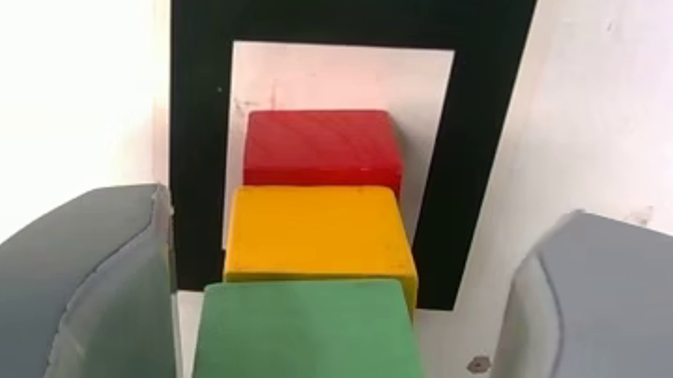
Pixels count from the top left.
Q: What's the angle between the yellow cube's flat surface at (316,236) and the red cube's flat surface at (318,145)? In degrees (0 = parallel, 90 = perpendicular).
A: 2 deg
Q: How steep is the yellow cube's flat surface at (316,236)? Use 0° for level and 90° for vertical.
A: 88 deg
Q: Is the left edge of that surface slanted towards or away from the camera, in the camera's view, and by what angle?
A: towards the camera by 2 deg
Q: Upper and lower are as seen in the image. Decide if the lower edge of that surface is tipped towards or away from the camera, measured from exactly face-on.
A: towards the camera
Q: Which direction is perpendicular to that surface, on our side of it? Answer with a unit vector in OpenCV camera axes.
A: (0.03, -0.90, -0.43)
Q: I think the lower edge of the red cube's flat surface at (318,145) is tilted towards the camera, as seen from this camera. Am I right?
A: yes
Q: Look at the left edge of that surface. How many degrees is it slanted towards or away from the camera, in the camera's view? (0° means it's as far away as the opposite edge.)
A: towards the camera by 3 deg
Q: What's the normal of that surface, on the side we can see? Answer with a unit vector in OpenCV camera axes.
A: (0.04, -0.88, -0.46)
